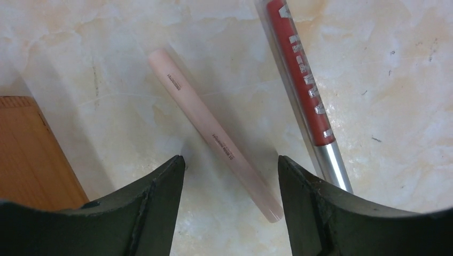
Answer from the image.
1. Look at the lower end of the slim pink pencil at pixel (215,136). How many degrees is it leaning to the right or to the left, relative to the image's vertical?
To the right by 38 degrees
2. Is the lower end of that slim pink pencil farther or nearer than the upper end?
Farther
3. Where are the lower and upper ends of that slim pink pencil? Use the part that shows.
(280,218) and (151,53)
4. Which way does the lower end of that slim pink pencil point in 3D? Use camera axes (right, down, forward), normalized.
(0.60, 0.79, 0.14)
